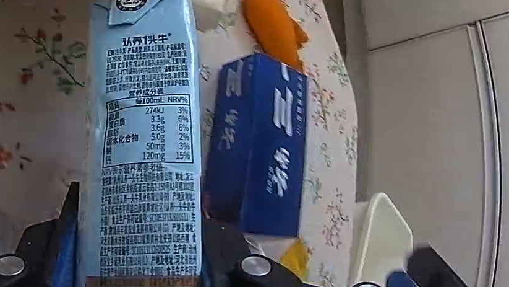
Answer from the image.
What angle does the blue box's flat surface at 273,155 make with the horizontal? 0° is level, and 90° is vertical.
3°.
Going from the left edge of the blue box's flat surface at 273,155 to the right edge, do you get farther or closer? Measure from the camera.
Farther.
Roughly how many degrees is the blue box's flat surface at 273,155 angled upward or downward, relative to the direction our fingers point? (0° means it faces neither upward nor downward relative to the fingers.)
27° upward.
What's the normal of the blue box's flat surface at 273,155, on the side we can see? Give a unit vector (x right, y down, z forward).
(0.75, -0.09, -0.65)
